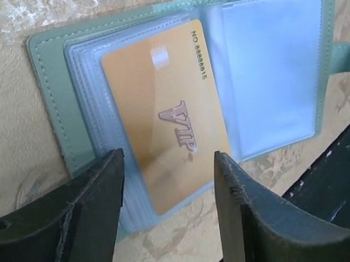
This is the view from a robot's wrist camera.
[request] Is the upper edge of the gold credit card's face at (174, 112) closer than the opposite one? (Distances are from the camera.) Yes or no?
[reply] yes
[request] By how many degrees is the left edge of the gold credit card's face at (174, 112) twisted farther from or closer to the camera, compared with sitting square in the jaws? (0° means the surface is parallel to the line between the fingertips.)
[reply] 34° closer
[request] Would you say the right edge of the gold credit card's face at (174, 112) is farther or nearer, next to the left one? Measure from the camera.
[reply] farther
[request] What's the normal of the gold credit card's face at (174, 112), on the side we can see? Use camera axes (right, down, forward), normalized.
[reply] [0.55, 0.24, -0.80]
